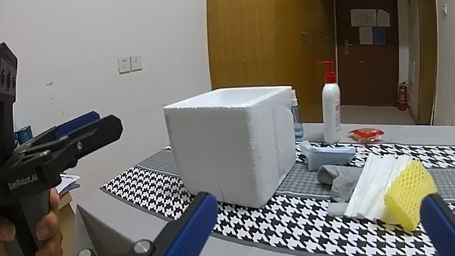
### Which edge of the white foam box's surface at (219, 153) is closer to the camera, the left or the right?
right

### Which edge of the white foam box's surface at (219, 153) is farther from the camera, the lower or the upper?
lower

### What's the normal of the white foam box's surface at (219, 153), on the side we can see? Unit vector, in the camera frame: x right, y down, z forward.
x=-0.54, y=0.30, z=-0.79

